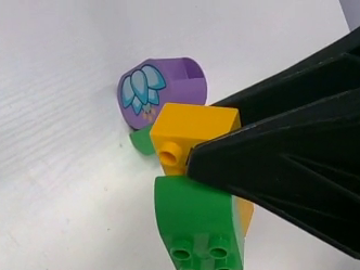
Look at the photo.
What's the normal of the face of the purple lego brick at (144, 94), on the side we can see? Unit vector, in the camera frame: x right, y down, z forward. [-0.76, 0.19, -0.62]
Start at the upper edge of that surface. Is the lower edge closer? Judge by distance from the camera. no
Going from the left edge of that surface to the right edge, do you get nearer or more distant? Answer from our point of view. nearer
